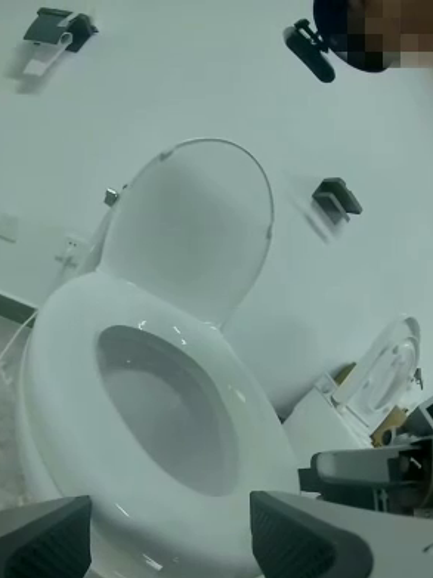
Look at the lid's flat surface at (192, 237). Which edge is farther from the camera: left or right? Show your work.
Normal (right, down, forward): (0.42, 0.06, -0.90)
Result: right

